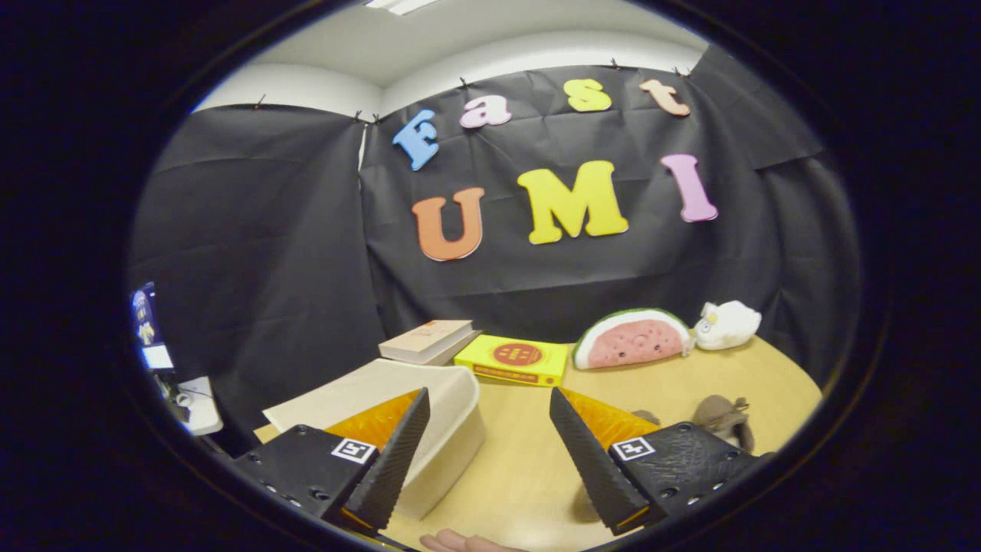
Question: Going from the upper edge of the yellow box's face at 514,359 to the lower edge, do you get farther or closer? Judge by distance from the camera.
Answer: Closer

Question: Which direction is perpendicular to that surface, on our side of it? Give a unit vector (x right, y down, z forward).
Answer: x=-0.02, y=-0.98, z=-0.20

